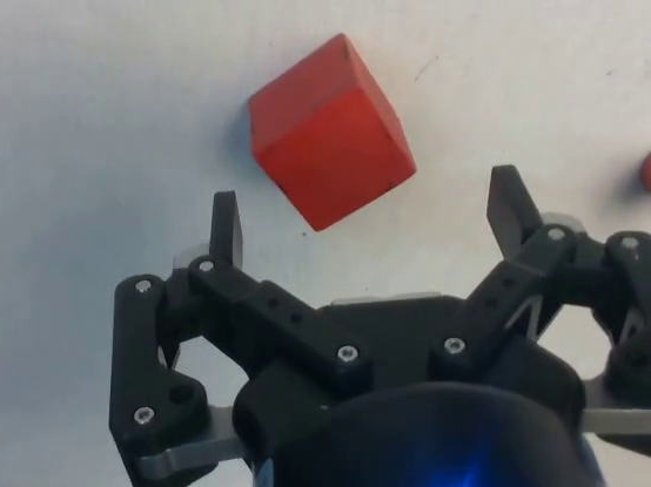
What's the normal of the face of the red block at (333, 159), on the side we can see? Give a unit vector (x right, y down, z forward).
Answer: x=0.07, y=0.63, z=-0.77
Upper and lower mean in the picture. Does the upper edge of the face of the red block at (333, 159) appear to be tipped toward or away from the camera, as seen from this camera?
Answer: Toward
